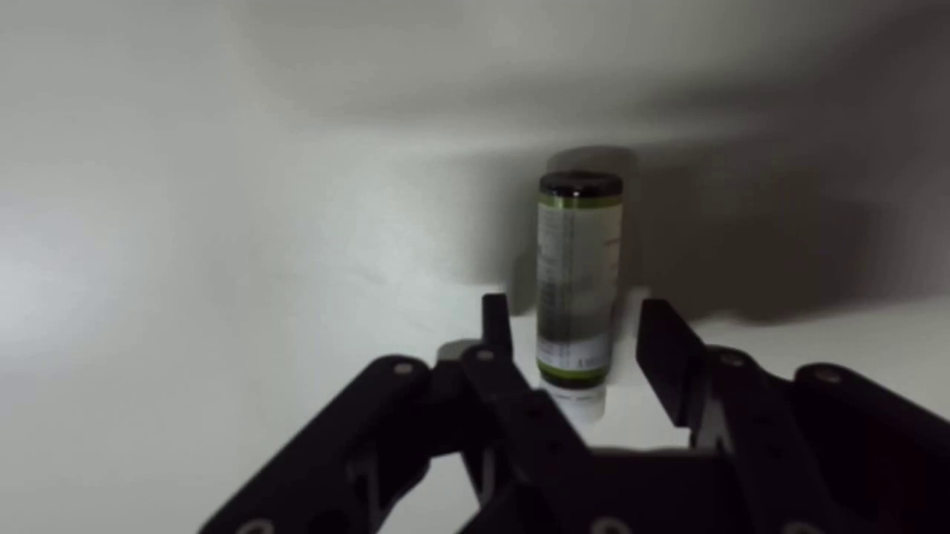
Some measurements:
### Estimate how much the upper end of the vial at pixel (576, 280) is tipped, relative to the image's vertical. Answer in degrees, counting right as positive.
2

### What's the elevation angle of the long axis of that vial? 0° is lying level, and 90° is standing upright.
1°

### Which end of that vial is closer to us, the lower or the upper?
The upper end

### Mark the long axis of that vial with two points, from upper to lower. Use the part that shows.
(581, 170) and (572, 390)

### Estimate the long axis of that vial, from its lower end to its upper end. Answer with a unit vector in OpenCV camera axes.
[-0.03, -0.94, -0.34]

